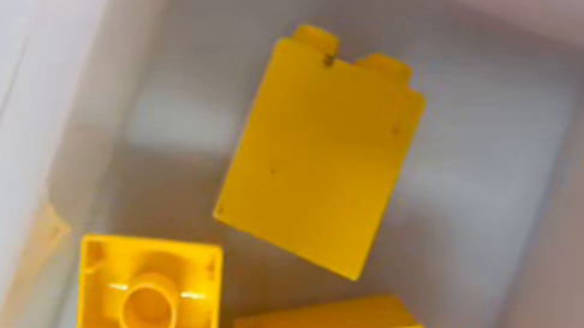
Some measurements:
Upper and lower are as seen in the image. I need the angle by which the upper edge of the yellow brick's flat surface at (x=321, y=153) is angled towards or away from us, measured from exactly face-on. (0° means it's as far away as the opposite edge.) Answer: towards by 3°
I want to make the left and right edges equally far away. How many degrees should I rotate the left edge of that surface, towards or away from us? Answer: turn it away from us by 5°
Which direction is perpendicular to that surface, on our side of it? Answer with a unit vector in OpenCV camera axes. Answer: x=0.06, y=0.07, z=-1.00
